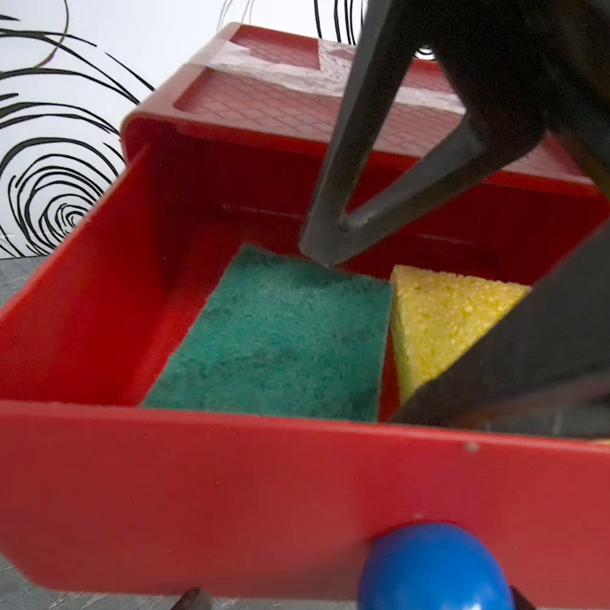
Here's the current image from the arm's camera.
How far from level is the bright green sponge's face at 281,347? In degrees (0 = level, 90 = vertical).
3 degrees.
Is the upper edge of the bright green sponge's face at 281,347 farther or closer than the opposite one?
Farther.
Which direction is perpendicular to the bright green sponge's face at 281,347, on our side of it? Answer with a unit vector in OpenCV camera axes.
(0.05, -0.78, -0.62)
